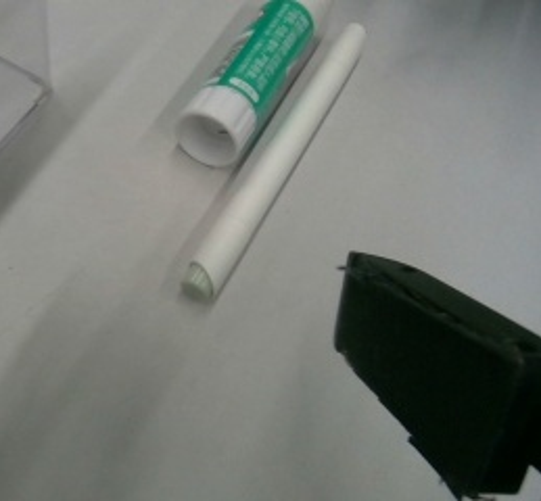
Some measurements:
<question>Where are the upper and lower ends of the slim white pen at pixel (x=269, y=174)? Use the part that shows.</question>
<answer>(x=363, y=27) and (x=192, y=295)</answer>
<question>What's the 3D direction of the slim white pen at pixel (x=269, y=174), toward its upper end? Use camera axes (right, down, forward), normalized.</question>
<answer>x=0.39, y=-0.72, z=0.58</answer>
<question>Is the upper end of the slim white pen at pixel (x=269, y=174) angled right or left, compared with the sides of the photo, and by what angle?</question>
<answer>right by 32 degrees</answer>
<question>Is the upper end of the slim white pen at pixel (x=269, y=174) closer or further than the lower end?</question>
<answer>further</answer>
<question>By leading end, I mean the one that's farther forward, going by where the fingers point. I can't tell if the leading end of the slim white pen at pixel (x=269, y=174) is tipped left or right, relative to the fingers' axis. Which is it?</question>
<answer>right</answer>
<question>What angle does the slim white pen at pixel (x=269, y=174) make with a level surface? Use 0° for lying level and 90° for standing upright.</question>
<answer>2 degrees</answer>
